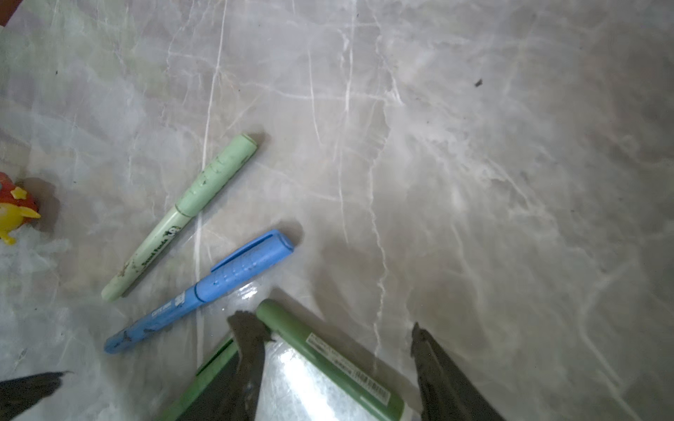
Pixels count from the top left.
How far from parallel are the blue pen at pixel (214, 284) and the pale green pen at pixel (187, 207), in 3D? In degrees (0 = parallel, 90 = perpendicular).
12°
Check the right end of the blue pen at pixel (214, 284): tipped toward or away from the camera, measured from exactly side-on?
toward the camera
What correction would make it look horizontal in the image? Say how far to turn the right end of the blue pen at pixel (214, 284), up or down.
turn it down by 33°
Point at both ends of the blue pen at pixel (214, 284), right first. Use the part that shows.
(288, 236) and (106, 353)
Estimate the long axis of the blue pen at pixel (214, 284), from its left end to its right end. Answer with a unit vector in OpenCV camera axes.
(0.85, -0.51, -0.16)
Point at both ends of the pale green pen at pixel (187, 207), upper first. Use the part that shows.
(250, 137) and (104, 299)
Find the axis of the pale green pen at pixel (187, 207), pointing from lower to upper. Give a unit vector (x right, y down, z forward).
(0.73, -0.67, -0.14)
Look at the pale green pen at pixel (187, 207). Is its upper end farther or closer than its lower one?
closer
